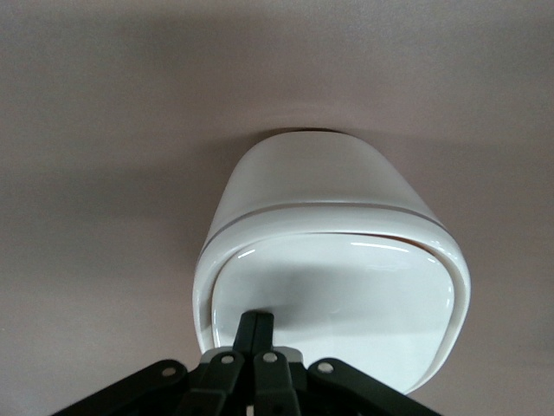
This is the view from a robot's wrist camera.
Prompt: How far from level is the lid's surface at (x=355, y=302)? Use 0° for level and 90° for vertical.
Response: 2 deg

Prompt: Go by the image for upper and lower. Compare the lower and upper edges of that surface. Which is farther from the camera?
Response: Lower

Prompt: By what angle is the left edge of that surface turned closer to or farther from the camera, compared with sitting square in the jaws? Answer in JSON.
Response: {"direction": "none", "degrees": 0}

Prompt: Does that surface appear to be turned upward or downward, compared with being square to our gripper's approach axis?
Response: Down

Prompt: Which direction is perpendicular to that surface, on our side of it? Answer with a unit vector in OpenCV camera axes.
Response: [-0.01, 0.48, -0.88]

